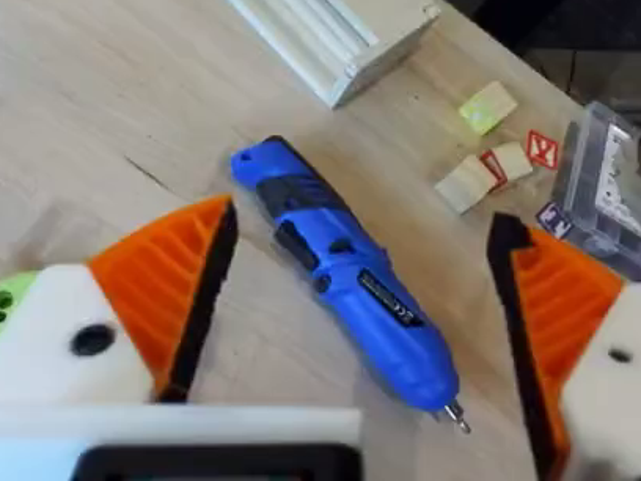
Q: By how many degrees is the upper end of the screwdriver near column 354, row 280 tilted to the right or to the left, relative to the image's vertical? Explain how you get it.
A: Ends: upper column 251, row 141; lower column 466, row 430
Result: to the left by 37 degrees
